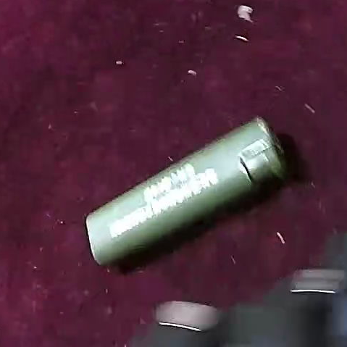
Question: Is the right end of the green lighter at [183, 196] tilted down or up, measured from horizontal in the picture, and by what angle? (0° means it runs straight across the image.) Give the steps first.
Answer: Ends: right [281, 142]; left [89, 249]
Result: 29 degrees up

